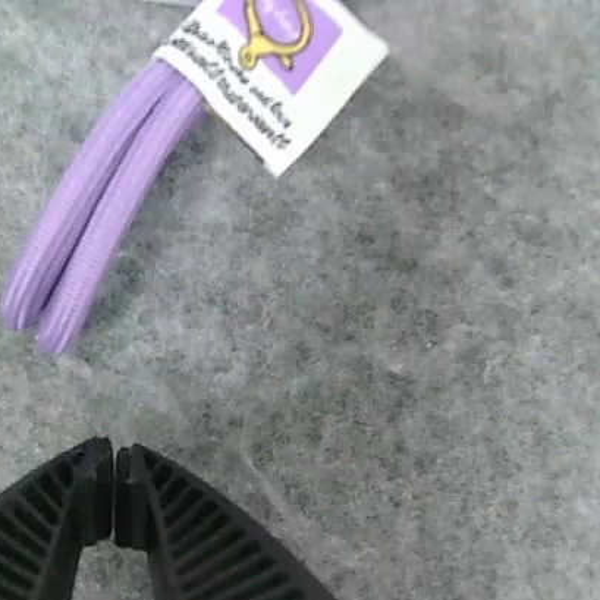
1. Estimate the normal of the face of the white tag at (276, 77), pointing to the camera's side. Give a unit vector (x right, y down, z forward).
x=0.32, y=-0.15, z=-0.94
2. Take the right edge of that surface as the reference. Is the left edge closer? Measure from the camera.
yes
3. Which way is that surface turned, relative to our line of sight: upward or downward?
up
